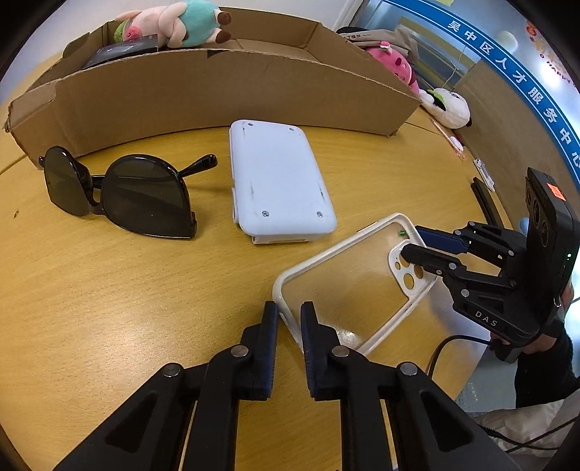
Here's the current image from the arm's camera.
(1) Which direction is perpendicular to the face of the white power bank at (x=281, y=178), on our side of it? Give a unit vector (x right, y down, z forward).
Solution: [0.31, -0.43, -0.85]
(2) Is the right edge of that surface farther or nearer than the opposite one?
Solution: farther
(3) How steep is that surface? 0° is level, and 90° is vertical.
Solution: 1 deg
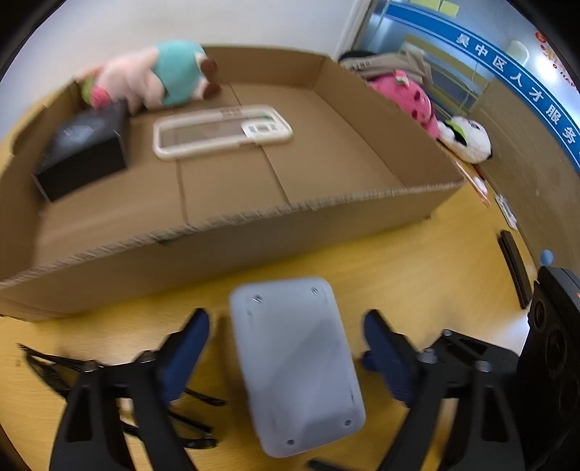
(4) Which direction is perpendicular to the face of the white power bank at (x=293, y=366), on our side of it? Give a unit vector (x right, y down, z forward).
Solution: [0.22, -0.53, -0.82]
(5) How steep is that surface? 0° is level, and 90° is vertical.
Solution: 3 deg
